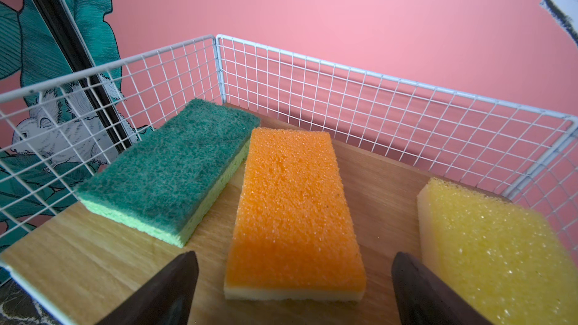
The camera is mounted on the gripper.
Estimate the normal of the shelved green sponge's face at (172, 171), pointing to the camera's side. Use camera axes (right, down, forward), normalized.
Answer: [0.09, -0.70, -0.70]
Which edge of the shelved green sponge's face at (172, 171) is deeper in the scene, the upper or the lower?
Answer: The upper edge.
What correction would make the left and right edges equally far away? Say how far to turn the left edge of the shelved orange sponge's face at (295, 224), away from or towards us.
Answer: Turn it away from us by 7 deg.
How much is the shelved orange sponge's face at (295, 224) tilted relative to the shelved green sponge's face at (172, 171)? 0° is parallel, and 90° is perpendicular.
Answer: 1 deg.
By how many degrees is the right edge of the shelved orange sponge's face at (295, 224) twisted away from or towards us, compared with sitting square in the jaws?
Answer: Away from us by 5 deg.
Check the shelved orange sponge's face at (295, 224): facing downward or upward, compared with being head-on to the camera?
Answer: Upward.
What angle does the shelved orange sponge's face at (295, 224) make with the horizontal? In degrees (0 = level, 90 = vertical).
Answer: 1 deg.
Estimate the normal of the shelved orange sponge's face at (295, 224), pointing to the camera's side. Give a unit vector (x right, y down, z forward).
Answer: [0.08, -0.71, -0.70]
